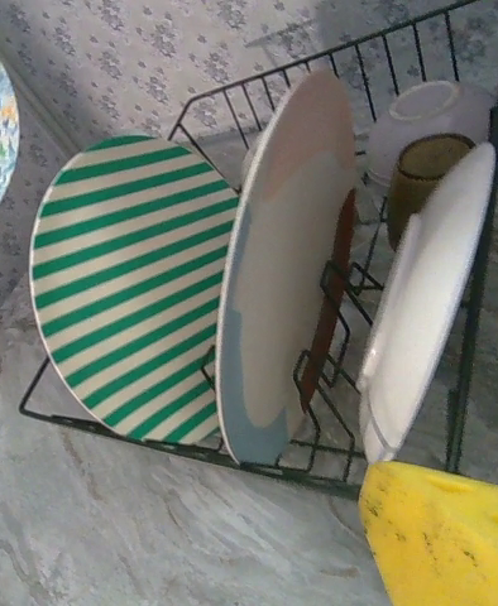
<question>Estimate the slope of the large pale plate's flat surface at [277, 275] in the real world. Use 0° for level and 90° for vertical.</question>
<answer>76 degrees</answer>
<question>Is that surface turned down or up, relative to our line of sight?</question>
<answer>Down</answer>
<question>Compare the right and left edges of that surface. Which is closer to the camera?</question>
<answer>Left</answer>
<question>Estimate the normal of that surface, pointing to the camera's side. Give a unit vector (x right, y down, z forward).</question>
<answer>x=0.92, y=0.17, z=-0.34</answer>
